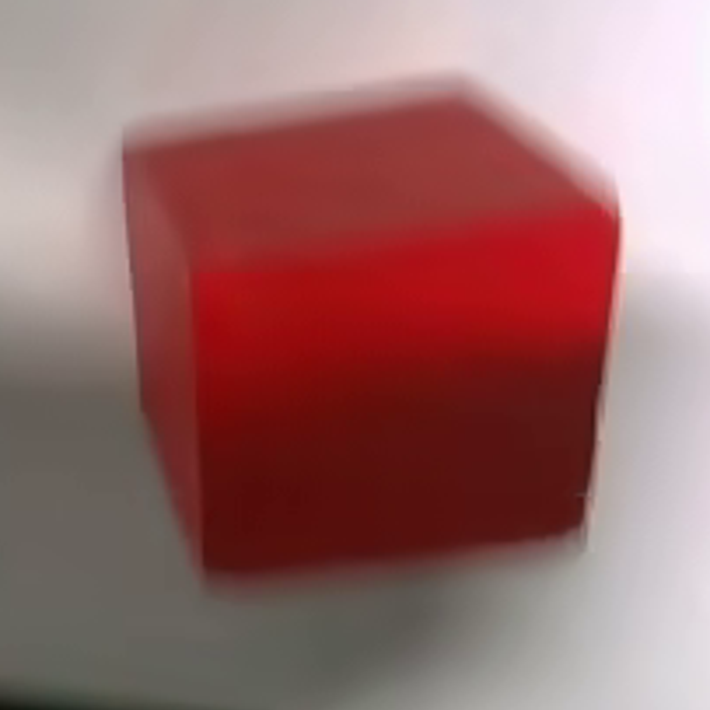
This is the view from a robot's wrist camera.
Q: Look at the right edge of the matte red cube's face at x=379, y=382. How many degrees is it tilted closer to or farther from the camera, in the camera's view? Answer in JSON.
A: {"direction": "farther", "degrees": 20}
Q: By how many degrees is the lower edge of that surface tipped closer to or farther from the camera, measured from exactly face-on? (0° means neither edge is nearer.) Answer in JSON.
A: {"direction": "farther", "degrees": 28}
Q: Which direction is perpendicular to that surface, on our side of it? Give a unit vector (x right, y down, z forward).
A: (0.29, 0.42, -0.86)
